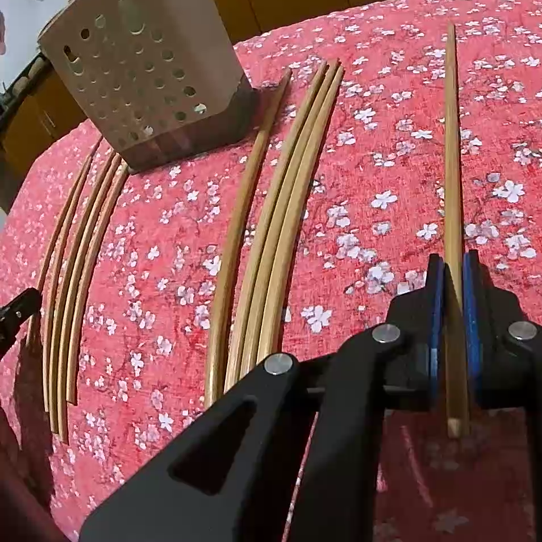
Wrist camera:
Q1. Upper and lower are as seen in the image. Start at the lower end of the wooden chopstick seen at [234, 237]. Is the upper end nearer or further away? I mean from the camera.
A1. Further away.

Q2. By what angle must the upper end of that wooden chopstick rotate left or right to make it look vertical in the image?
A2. Turn it 13° left.

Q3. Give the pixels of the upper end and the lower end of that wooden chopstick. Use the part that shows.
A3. [289, 70] and [213, 409]

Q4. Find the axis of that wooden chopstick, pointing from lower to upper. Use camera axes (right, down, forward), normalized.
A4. [0.15, -0.90, 0.40]

